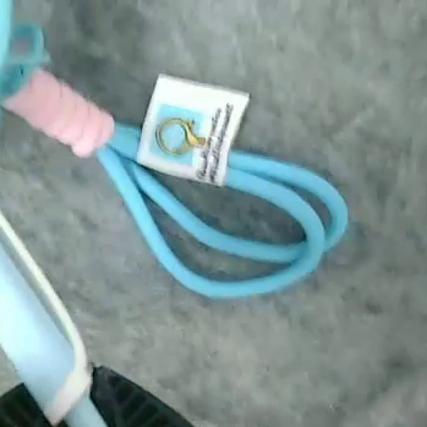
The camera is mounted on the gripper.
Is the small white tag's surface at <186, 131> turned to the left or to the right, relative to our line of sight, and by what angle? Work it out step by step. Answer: Normal (right, down, forward): x=0.21, y=0.04, z=-0.98
Result: right by 9°
